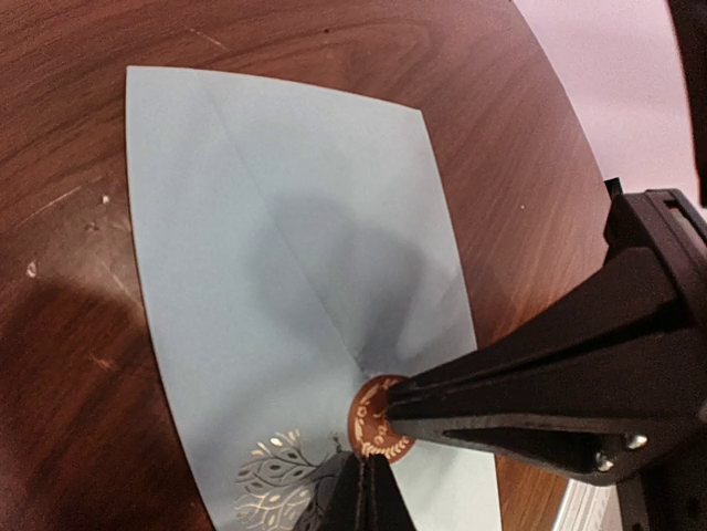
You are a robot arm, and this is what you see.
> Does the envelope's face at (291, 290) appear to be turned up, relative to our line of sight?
Yep.
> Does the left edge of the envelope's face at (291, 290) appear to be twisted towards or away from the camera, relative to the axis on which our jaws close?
Towards.
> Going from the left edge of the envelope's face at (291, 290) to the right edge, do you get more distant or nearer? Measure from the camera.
More distant.
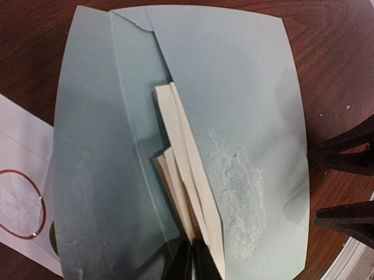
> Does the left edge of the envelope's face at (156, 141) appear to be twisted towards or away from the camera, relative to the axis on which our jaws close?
Towards.
